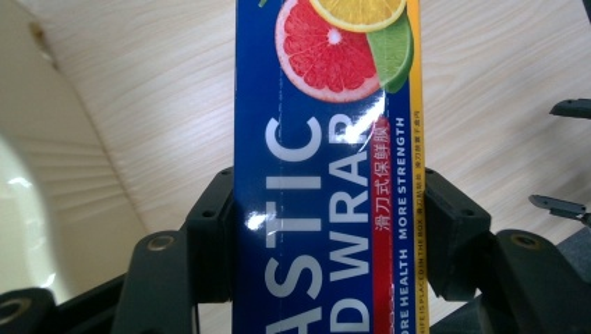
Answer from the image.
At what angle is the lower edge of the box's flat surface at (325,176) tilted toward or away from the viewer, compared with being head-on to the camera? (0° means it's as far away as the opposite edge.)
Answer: 2 degrees toward the viewer
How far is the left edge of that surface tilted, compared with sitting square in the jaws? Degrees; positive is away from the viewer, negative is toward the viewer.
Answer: -2
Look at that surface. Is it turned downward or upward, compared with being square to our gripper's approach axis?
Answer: upward
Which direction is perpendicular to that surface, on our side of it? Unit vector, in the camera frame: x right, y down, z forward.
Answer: (0.03, -0.07, -1.00)
